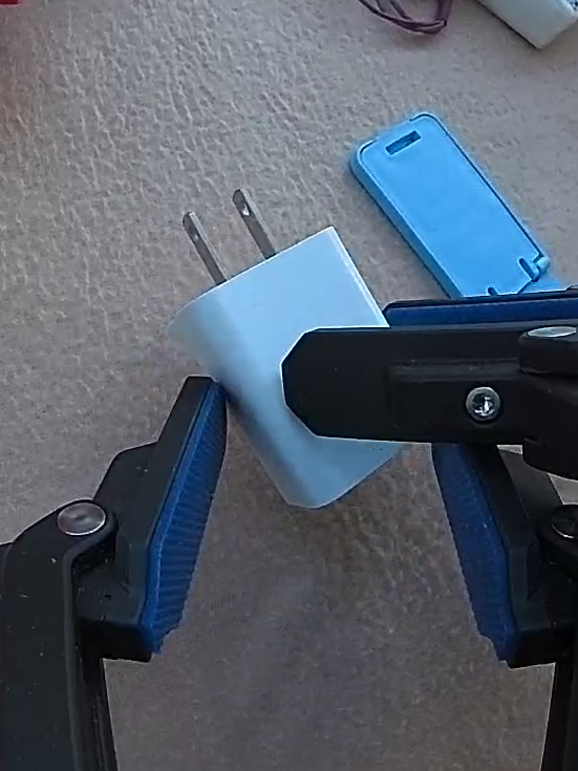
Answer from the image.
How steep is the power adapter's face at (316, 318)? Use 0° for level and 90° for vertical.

6 degrees

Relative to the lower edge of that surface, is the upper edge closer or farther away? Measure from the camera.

Farther away

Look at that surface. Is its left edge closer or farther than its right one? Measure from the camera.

Closer

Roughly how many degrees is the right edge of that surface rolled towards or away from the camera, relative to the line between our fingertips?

21 degrees away

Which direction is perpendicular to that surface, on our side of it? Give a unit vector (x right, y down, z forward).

x=0.31, y=-0.09, z=-0.95

